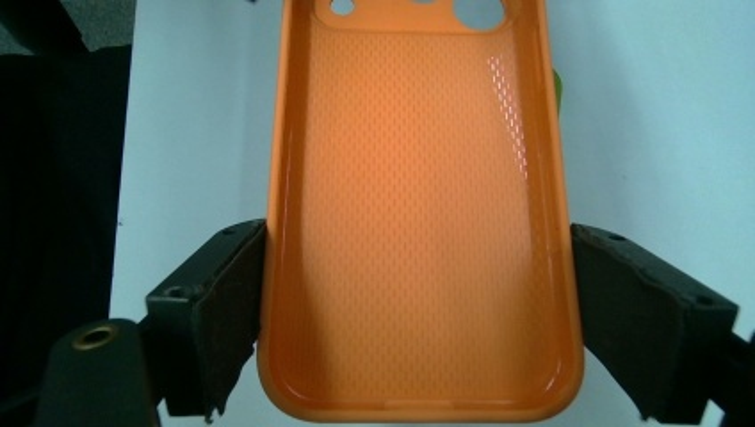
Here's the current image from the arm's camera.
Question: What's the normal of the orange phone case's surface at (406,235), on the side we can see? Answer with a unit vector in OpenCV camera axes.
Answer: (0.01, -0.26, -0.97)

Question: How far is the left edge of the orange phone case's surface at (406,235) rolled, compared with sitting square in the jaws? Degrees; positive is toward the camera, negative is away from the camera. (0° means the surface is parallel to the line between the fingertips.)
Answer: 0

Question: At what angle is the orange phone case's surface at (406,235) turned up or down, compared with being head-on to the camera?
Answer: Up by 12 degrees.

